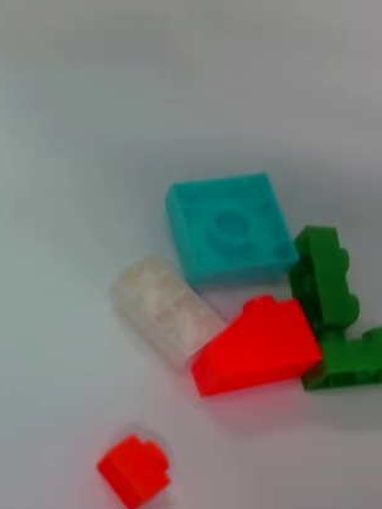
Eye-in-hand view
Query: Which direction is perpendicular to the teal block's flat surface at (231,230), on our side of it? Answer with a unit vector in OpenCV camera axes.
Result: x=0.28, y=-0.45, z=-0.85
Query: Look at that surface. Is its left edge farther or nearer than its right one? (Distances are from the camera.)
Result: nearer
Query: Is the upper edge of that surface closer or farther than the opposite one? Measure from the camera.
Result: farther
